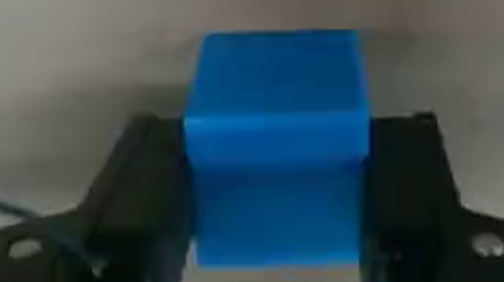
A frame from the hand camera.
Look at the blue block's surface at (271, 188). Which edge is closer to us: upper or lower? the upper edge
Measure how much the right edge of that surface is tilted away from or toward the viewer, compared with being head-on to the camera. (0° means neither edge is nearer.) toward the viewer by 5°
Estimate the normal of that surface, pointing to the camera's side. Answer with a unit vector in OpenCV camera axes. [-0.09, 0.53, -0.84]
